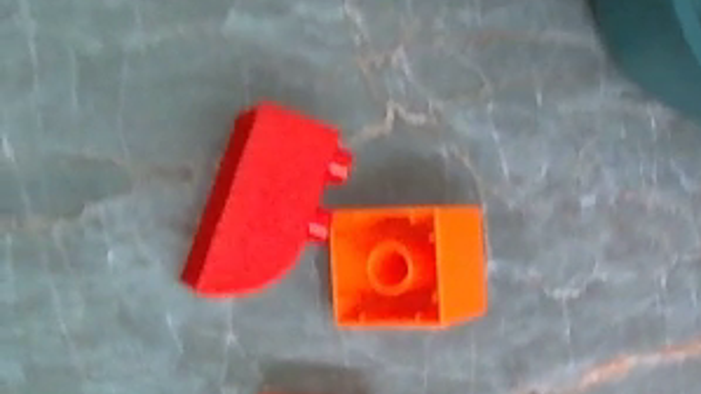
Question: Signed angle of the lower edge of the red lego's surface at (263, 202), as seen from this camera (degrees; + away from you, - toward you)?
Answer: 0

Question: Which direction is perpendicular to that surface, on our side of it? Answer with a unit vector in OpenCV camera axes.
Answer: [0.21, -0.01, -0.98]

